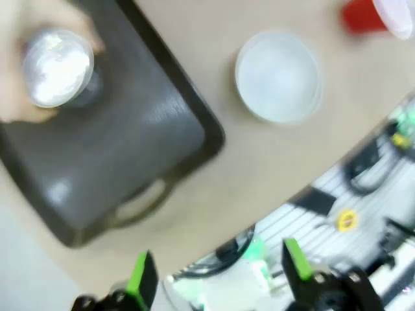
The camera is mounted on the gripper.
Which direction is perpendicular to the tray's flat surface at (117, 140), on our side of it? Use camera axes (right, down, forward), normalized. [0.15, 0.19, -0.97]
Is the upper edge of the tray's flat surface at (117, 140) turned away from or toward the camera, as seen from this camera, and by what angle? 8° toward
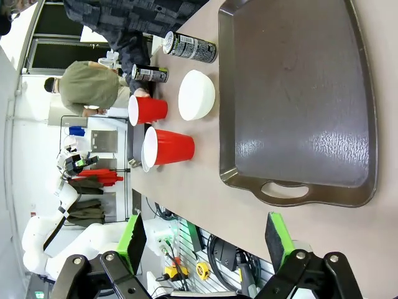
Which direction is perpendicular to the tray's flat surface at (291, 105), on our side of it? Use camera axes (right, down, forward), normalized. [-0.86, -0.01, -0.51]
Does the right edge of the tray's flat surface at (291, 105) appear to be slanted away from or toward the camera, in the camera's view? toward
